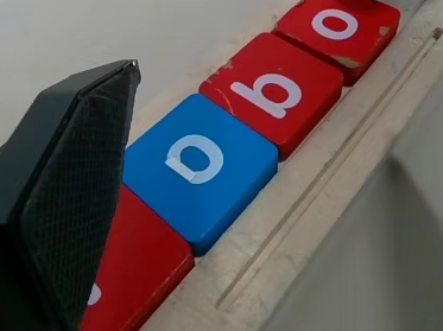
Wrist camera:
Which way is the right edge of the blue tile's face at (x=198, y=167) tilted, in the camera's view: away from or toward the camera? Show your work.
Normal (right, down, forward): (-0.09, -0.50, -0.86)
Result: Toward the camera.
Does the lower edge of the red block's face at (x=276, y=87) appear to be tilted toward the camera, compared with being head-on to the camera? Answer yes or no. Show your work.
Normal (right, down, forward): (-0.07, -0.53, -0.85)
Result: Yes.
